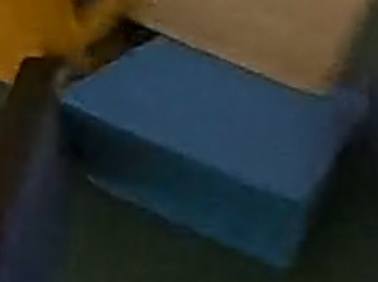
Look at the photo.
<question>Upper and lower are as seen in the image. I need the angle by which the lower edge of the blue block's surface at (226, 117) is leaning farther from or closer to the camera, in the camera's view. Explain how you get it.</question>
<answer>Normal (right, down, forward): [0.19, -0.68, -0.71]
Result: 46 deg closer</answer>
